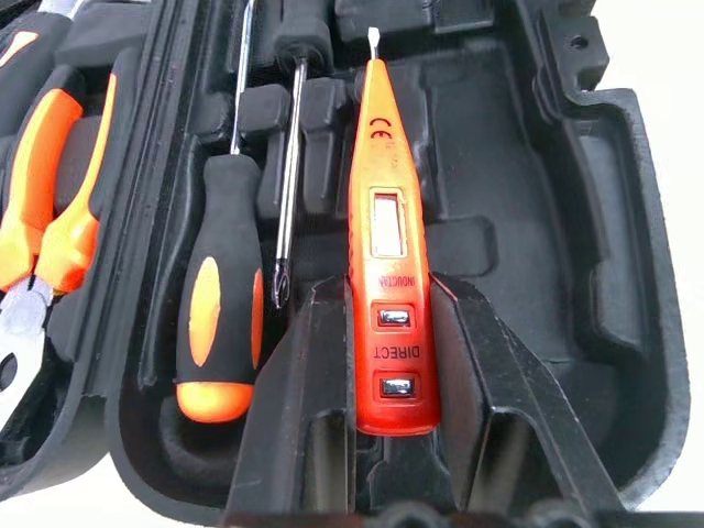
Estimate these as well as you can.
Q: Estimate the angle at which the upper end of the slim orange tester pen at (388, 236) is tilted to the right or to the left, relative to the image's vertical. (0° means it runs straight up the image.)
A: left by 4 degrees
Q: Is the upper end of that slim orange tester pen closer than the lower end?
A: no
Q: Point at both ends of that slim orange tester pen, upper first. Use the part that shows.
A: (372, 27) and (403, 435)
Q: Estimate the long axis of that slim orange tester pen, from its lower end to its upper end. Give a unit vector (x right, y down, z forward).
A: x=-0.03, y=-0.90, z=0.44
